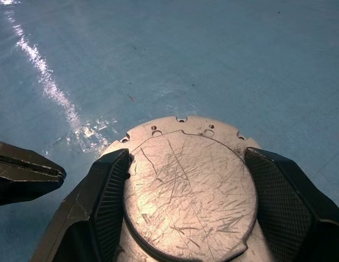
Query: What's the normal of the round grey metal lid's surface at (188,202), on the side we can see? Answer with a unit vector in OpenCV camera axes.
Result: (-0.05, -0.67, -0.74)
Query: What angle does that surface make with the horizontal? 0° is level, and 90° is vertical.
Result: 3 degrees
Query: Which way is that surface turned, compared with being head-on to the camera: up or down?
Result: Up
